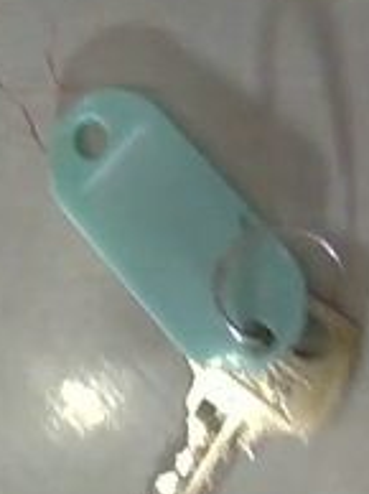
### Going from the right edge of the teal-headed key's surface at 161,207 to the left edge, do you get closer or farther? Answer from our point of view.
Farther.

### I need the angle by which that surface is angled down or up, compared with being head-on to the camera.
1 degree down.

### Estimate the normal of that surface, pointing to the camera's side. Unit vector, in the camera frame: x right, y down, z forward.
[-0.43, 0.05, -0.90]

